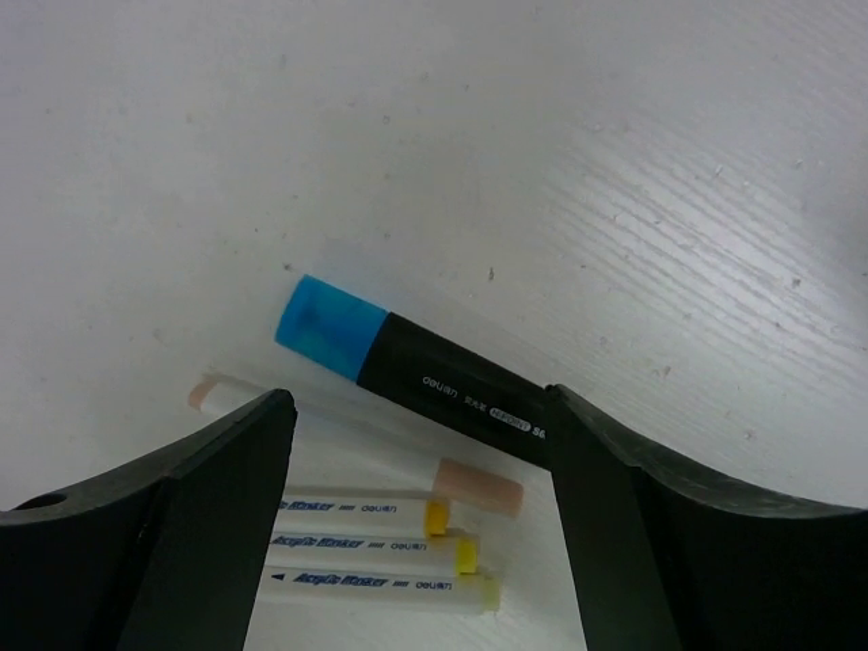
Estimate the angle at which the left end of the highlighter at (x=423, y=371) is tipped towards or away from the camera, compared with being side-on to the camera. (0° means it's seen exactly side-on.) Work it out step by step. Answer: Ends: left (x=288, y=301); right (x=559, y=441)
Axis, right to left (right, down, forward): [-0.89, -0.46, 0.02]
Result: 0 degrees
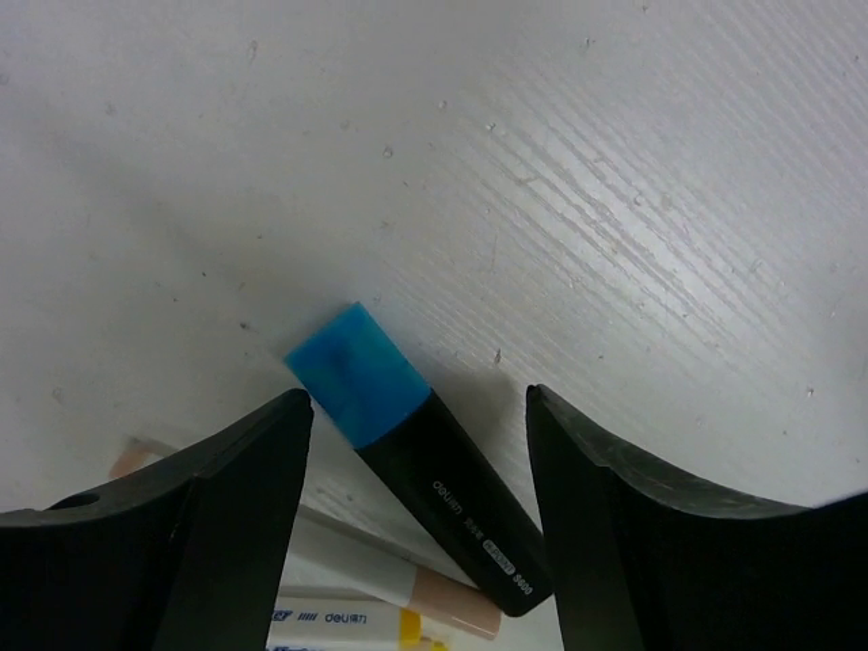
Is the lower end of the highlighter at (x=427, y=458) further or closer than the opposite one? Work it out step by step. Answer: Ends: lower (x=546, y=598); upper (x=319, y=329)
Axis, upper to lower (right, down, forward): [0.62, 0.77, 0.13]
Result: further
